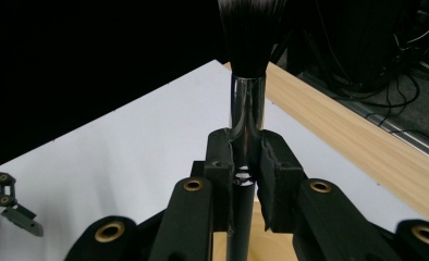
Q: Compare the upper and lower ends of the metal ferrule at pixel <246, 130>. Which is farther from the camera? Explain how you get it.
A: Ends: upper <248, 75>; lower <244, 184>
Axis, lower to upper (right, down, forward): (-0.01, -0.94, -0.33)
Result: the lower end
